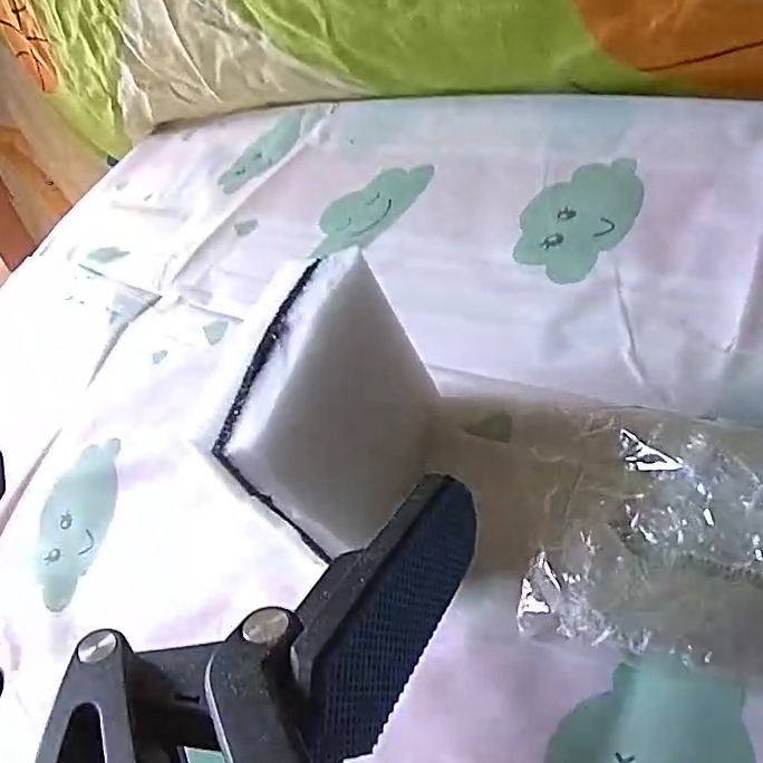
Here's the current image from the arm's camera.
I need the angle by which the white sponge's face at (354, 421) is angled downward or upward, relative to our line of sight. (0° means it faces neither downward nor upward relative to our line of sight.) 5° down
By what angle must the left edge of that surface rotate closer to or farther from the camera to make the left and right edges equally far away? turn it 50° farther from the camera
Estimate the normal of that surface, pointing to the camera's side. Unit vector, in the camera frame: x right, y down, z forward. [0.79, 0.03, -0.61]
